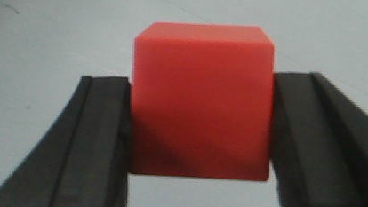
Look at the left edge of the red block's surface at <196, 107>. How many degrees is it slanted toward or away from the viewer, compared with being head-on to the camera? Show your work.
Normal (right, down, forward): (0.09, 0.36, -0.93)
Result: 7° toward the viewer
